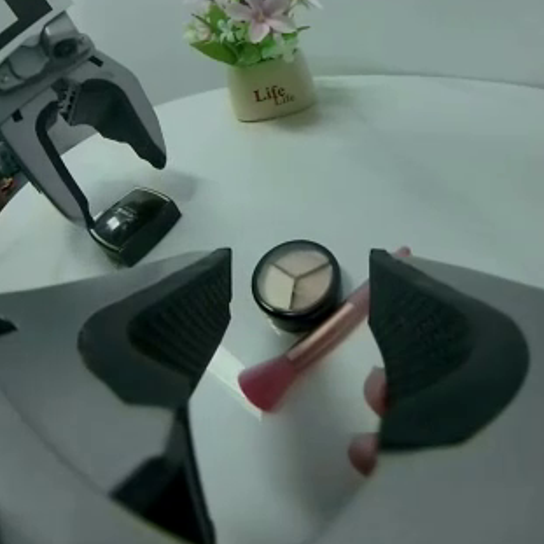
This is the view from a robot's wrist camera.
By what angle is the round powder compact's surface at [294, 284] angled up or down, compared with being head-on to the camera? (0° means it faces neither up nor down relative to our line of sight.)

28 deg up

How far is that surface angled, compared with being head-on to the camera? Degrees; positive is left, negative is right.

12

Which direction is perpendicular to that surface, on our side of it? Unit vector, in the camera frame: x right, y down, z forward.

(-0.25, -0.51, -0.82)

